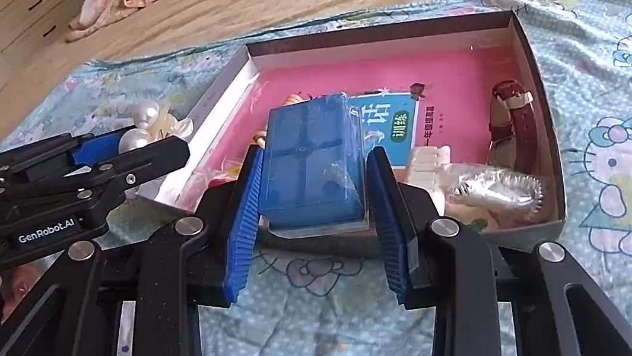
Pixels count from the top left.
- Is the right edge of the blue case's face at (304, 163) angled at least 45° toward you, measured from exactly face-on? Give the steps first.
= Normal (right, down, forward): x=-0.34, y=-0.24, z=-0.91
Result: Nope.
